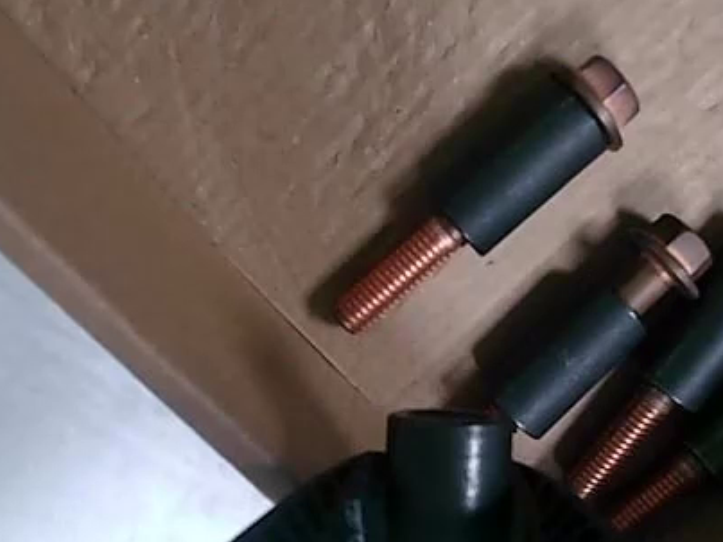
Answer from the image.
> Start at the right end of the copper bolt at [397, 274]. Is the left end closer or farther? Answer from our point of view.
farther
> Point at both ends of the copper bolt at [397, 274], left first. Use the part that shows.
[341, 323] and [454, 225]
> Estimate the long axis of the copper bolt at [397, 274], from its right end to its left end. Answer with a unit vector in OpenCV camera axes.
x=-0.73, y=0.65, z=0.22
